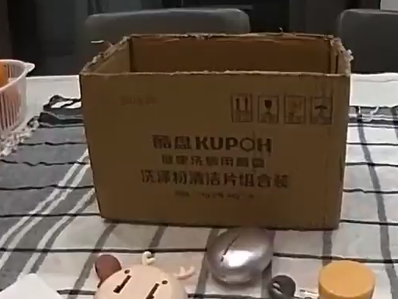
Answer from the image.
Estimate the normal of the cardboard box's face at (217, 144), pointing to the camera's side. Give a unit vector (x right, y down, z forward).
(-0.19, 0.46, -0.87)
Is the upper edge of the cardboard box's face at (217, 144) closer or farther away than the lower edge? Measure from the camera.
Closer.
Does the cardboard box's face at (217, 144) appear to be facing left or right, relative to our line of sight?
Left.
